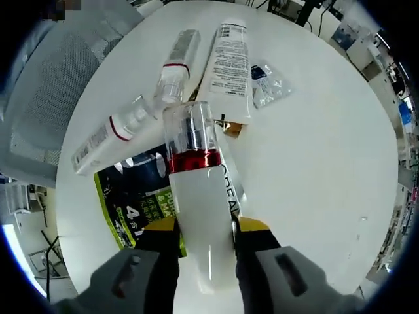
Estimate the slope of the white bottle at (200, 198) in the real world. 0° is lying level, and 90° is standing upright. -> 3 deg.
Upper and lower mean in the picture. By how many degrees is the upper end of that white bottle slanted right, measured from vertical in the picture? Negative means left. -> -11
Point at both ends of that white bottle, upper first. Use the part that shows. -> (184, 103) and (222, 290)
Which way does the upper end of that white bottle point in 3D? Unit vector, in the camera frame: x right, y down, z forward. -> [-0.19, -0.97, 0.17]
